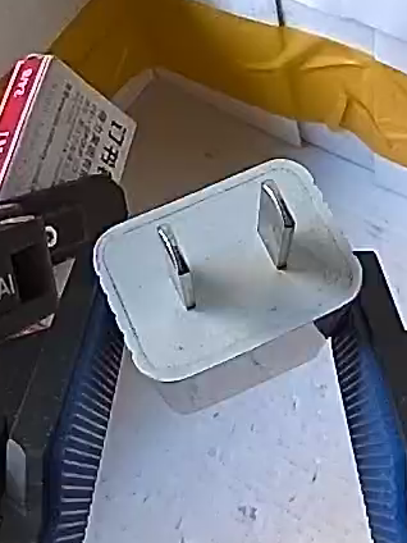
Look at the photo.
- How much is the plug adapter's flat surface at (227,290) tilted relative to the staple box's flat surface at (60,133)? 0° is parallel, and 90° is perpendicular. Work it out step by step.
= Normal (right, down, forward): x=-0.07, y=-0.29, z=-0.95
Other normal: x=0.78, y=0.00, z=-0.63
Result: 57°
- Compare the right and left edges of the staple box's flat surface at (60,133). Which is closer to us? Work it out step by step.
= Normal (right, down, forward): x=0.78, y=0.00, z=-0.63
Result: left
